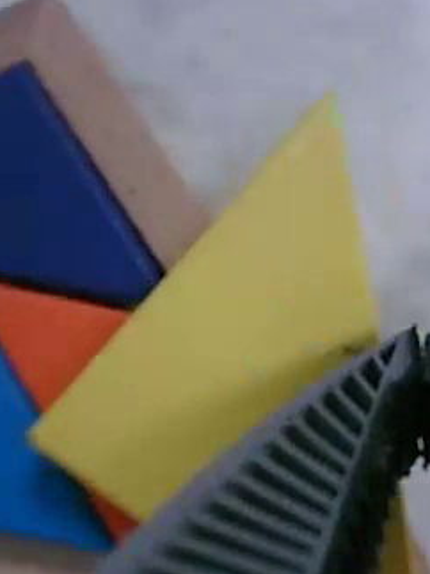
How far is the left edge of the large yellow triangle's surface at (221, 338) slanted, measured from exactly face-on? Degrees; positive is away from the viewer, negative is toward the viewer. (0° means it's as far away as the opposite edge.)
-6
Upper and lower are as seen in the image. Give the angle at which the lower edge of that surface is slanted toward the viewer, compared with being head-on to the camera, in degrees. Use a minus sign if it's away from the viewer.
1
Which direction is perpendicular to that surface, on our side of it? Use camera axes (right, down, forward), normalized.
x=0.09, y=-0.08, z=-0.99
